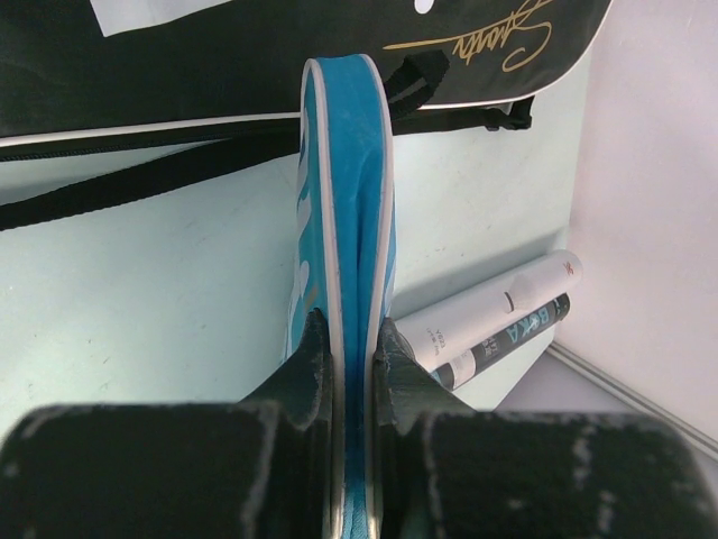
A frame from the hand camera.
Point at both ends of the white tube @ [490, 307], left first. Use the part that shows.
[408, 349] and [579, 261]

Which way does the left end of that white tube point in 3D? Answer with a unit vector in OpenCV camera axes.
x=-0.75, y=0.24, z=-0.62

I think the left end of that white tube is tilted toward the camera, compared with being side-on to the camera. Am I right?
Yes

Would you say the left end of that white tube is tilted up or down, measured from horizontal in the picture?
Down

